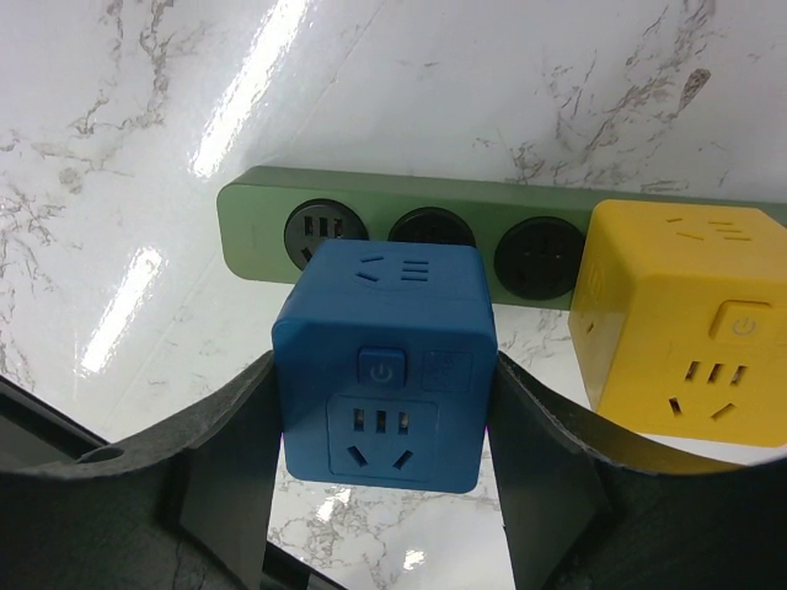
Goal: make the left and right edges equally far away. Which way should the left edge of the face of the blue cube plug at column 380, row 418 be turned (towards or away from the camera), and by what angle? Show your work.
Normal (right, down, forward): [-0.08, 0.41, -0.91]
Result: Turn it towards the camera by 8°
